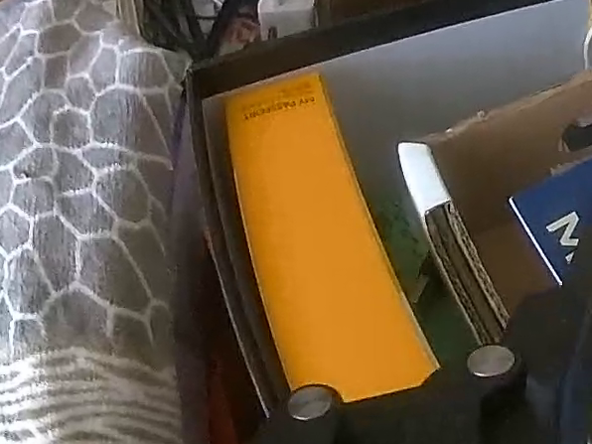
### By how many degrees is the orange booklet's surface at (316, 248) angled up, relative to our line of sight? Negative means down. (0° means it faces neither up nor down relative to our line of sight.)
34

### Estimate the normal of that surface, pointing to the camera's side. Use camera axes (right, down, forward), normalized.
(-0.20, -0.59, -0.78)

